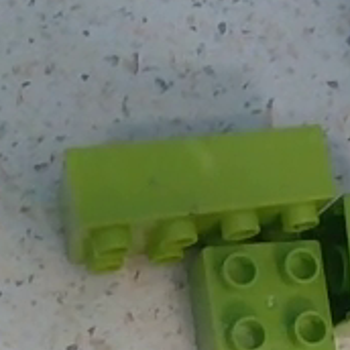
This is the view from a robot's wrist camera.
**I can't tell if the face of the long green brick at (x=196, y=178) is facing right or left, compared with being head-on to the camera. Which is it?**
Right.

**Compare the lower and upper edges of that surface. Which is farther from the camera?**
Upper.

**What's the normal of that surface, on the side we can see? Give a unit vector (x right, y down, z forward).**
(0.18, -0.35, -0.92)

